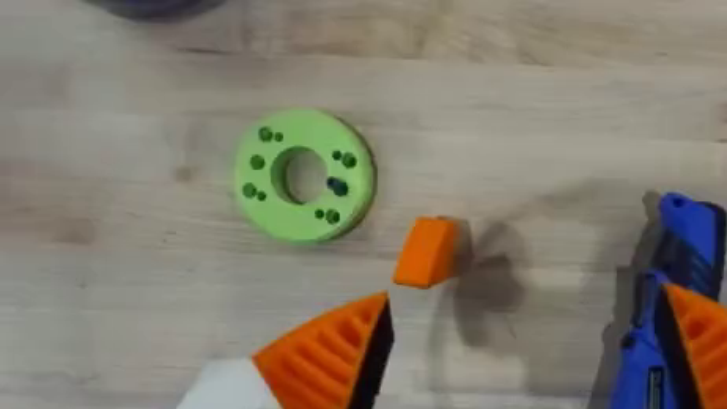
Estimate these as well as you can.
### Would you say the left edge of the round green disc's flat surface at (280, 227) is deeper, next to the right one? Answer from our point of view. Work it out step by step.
Normal (right, down, forward): [-0.26, -0.06, -0.96]
Result: Yep.

